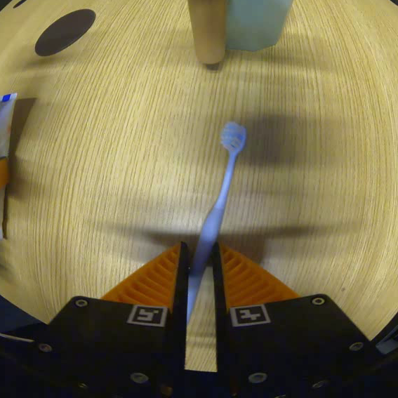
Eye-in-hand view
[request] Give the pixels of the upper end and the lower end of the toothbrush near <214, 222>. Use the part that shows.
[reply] <240, 123> and <181, 317>
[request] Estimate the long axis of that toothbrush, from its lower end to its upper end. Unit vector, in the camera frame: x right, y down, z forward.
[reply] x=0.26, y=-0.96, z=0.07
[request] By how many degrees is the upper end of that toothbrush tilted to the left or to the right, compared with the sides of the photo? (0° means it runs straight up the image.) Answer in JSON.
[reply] {"direction": "right", "degrees": 17}
